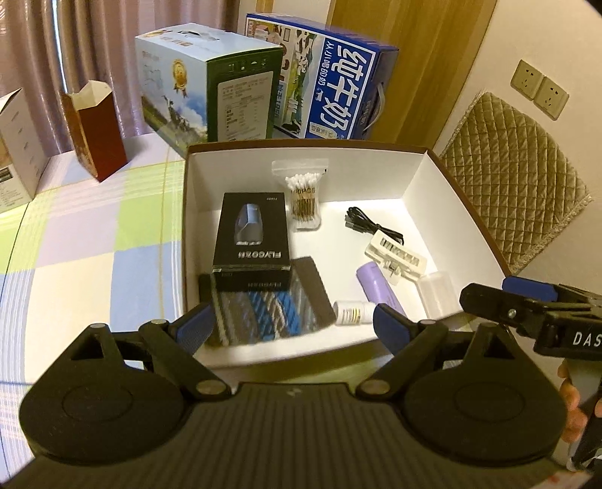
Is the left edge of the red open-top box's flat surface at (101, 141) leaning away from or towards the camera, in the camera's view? Towards
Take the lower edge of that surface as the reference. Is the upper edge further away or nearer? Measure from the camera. Nearer
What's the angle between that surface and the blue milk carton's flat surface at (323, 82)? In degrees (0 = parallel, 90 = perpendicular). 81°
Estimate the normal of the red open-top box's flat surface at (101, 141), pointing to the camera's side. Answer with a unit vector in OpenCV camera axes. [0.85, 0.51, -0.15]
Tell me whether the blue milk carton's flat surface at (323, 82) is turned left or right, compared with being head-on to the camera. Left
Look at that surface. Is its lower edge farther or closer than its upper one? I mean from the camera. Farther
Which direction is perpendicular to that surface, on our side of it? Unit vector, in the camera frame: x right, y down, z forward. [-0.62, 0.56, -0.55]
